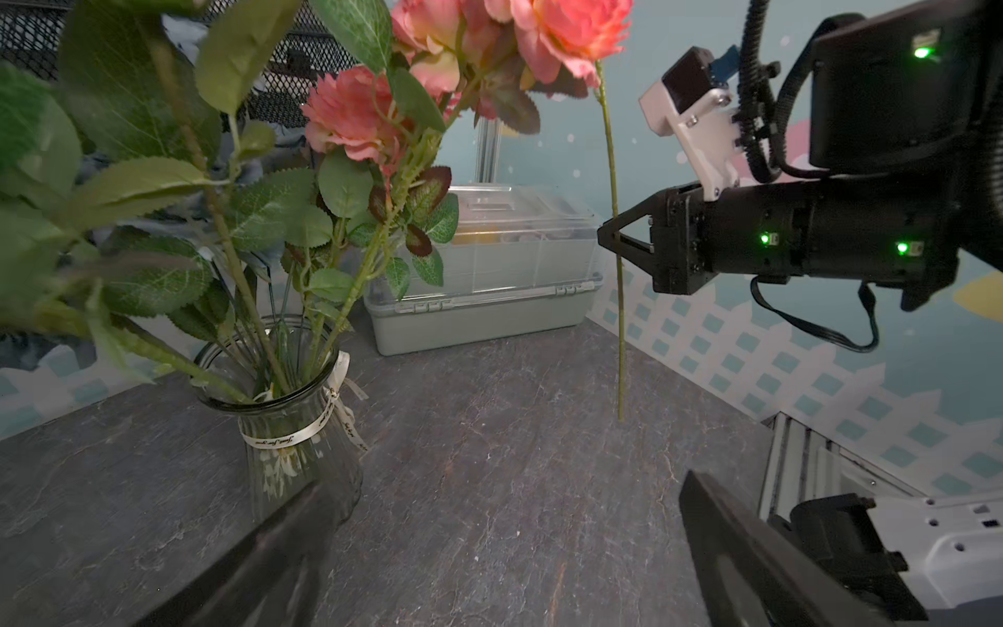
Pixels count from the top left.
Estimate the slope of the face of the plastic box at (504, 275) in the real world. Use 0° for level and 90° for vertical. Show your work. Normal (right, down, forward): (0.40, 0.50, -0.77)
Up: (0.14, -0.79, -0.60)
Result: 83°
